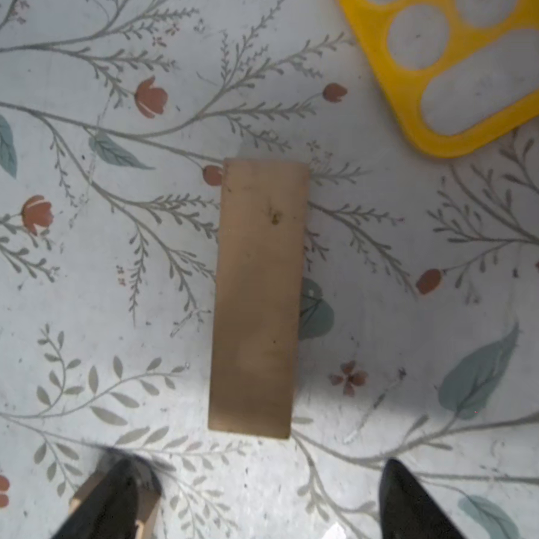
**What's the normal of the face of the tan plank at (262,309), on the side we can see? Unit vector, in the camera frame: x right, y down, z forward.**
[-0.10, 0.10, -0.99]

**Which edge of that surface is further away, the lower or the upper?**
lower

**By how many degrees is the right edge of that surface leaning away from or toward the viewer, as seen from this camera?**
toward by 7 degrees

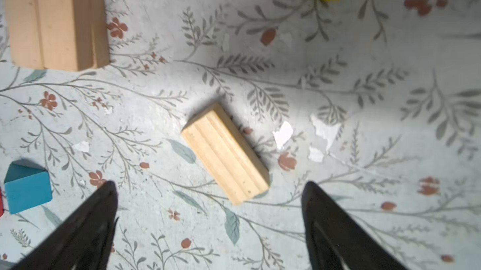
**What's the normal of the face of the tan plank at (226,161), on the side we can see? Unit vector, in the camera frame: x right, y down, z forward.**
[-0.09, 0.47, -0.88]

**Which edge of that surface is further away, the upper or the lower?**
lower

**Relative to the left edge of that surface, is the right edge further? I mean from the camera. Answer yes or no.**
no

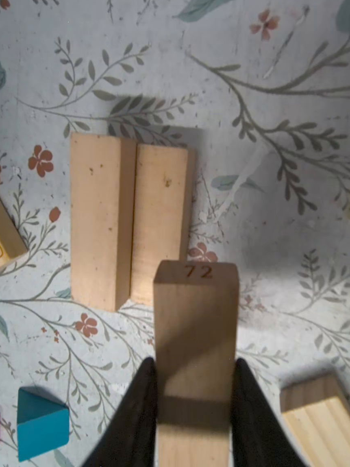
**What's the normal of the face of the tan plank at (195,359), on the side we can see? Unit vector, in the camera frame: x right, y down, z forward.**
[-0.15, 0.30, -0.94]

